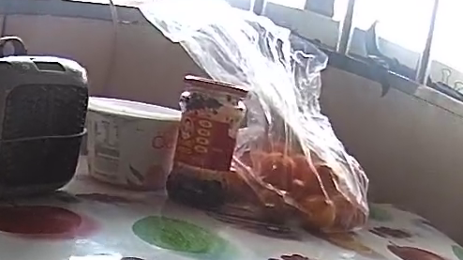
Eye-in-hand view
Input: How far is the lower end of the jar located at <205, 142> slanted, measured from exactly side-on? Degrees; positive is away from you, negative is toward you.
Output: 7
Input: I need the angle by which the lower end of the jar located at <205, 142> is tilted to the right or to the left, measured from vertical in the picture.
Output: 10° left
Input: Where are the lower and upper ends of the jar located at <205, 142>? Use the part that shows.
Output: <194, 206> and <216, 79>
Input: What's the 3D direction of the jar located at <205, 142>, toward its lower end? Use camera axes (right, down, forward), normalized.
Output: [-0.21, 0.97, 0.09]
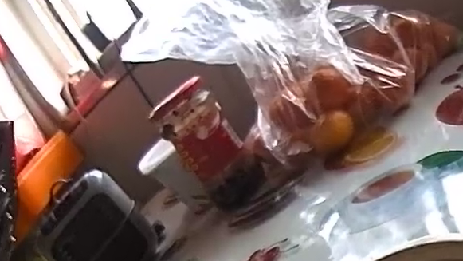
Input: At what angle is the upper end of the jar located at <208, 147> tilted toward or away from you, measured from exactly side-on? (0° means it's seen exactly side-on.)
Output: 12° toward
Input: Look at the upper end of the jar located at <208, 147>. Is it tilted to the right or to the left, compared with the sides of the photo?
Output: left
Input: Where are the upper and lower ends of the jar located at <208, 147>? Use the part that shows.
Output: <171, 93> and <248, 201>
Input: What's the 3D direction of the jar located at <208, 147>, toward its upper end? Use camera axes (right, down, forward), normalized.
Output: [-0.58, -0.79, -0.20]
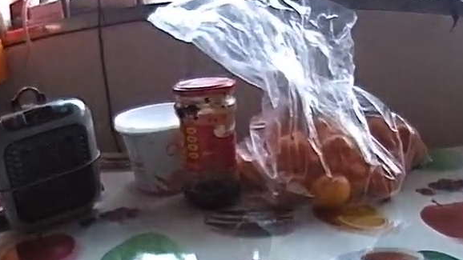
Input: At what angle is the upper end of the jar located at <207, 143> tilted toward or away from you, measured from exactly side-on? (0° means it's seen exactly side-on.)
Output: 17° toward
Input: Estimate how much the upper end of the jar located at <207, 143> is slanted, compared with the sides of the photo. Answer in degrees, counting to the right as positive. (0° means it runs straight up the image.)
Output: -5
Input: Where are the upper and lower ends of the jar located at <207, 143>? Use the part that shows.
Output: <202, 77> and <213, 209>
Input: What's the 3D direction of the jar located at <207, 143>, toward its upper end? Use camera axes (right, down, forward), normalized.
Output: [-0.06, -0.96, -0.27]
